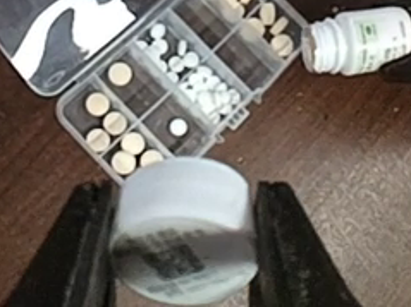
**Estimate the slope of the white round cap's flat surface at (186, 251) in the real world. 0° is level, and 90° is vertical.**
49 deg

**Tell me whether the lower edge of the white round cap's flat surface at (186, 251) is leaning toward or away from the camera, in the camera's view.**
away

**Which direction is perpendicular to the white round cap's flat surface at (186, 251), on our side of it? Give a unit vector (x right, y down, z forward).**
x=0.01, y=0.67, z=-0.74

